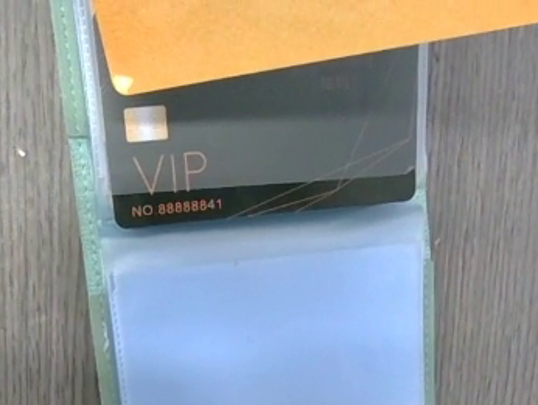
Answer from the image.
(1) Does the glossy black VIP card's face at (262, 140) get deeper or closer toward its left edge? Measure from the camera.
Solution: closer
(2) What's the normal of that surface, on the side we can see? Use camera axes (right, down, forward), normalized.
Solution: x=0.26, y=0.06, z=-0.96
